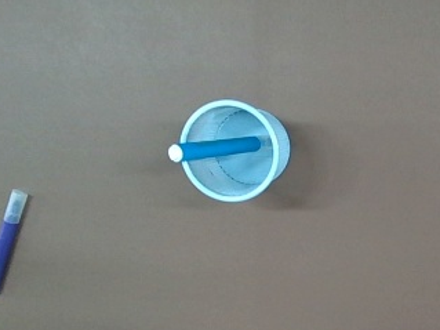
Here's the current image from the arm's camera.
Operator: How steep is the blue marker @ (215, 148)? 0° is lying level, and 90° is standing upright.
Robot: 52 degrees
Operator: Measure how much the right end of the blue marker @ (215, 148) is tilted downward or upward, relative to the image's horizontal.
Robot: 7 degrees upward
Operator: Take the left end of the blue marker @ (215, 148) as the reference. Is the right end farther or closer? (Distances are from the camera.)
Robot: Farther
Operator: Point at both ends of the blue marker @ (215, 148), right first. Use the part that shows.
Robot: (261, 143) and (168, 154)
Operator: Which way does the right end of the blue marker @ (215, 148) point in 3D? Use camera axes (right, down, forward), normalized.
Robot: (0.79, -0.13, 0.60)
